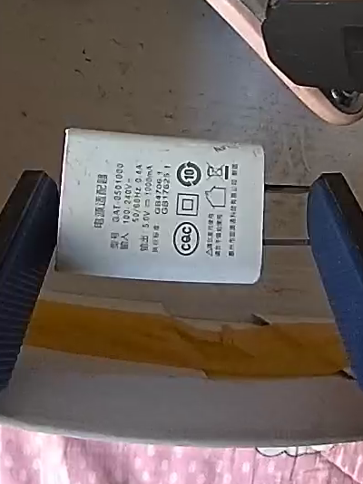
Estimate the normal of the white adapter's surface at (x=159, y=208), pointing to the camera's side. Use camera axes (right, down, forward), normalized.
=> x=0.15, y=0.07, z=-0.99
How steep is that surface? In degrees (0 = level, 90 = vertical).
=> 2°
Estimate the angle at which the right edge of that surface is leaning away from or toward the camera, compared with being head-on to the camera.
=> Away from the camera by 6°
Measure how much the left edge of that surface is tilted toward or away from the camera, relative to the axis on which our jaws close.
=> Toward the camera by 8°
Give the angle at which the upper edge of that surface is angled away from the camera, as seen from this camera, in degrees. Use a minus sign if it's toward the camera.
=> -1
